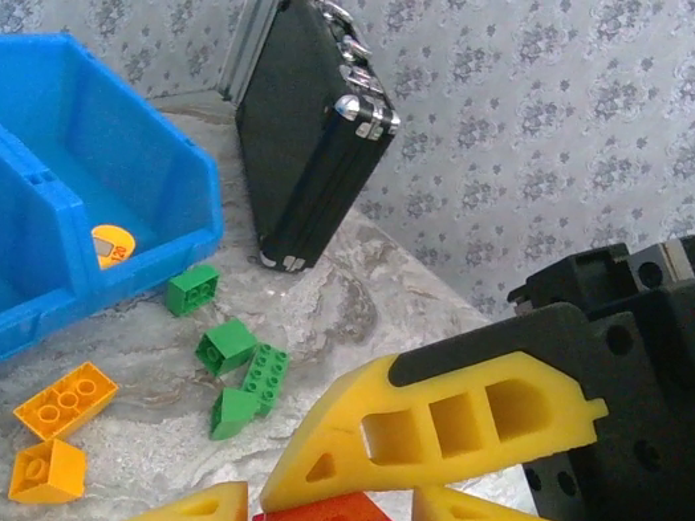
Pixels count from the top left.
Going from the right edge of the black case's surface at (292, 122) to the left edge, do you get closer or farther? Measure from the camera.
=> Farther
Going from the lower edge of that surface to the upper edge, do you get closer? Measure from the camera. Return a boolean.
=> False
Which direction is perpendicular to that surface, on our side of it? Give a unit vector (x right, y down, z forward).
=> [-0.85, -0.18, -0.49]
